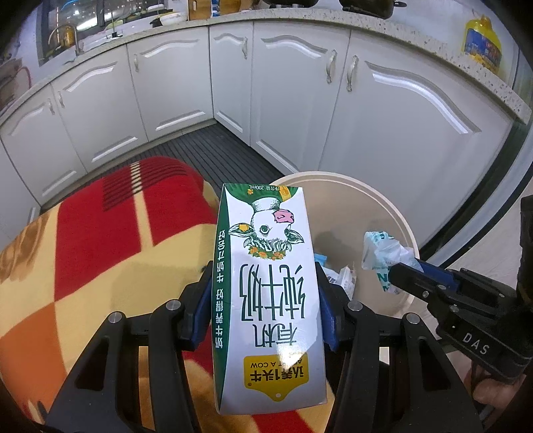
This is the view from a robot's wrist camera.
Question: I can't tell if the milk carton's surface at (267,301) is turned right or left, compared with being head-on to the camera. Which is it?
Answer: right

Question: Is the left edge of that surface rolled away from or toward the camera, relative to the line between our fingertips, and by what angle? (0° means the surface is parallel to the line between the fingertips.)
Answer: 7° toward the camera

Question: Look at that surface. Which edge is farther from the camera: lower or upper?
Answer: the upper edge

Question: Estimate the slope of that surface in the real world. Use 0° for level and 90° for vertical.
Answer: 7°

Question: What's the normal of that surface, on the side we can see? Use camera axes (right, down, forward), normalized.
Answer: [0.14, -0.53, -0.84]

